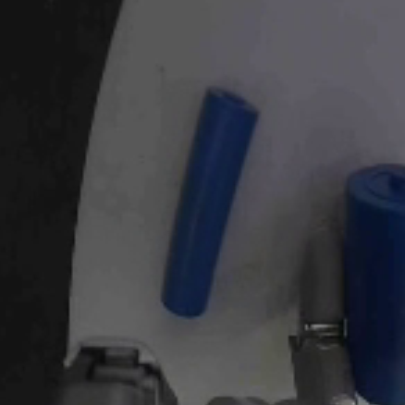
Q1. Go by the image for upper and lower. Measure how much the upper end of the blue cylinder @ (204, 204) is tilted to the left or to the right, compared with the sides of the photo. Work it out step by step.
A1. Ends: upper (235, 95); lower (181, 315)
Result: Right by 14°.

